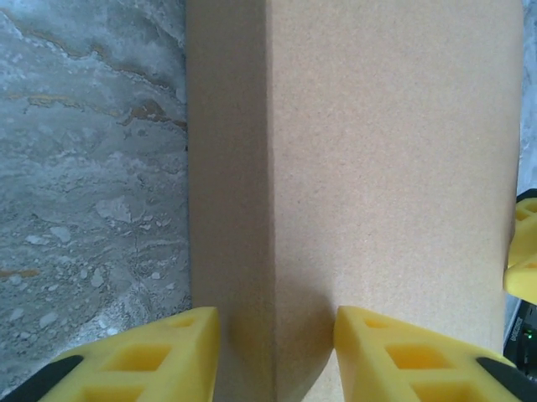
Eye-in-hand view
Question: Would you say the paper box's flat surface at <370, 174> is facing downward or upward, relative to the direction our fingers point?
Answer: up

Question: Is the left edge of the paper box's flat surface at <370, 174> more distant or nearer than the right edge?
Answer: nearer

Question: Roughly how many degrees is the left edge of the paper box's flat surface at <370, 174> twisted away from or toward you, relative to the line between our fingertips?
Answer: toward by 40°

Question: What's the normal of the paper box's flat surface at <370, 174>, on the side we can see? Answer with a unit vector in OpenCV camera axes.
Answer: [0.62, 0.02, -0.79]

